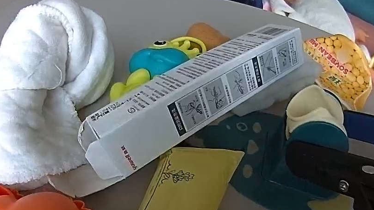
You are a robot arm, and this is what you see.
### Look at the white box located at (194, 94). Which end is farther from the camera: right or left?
The right end.

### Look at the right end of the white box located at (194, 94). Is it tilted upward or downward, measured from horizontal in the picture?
Upward.

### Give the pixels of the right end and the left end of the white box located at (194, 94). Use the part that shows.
(301, 32) and (89, 163)

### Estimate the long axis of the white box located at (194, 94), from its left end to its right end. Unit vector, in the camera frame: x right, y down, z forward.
x=0.77, y=-0.50, z=0.41

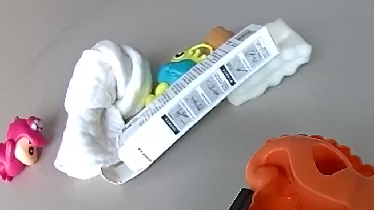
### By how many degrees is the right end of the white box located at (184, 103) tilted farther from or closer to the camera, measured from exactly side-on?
Farther from the camera by 1 degree.

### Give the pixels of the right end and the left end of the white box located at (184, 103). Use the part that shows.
(270, 32) and (105, 179)

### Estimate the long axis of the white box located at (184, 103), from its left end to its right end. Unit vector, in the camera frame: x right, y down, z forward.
x=0.76, y=-0.65, z=0.02

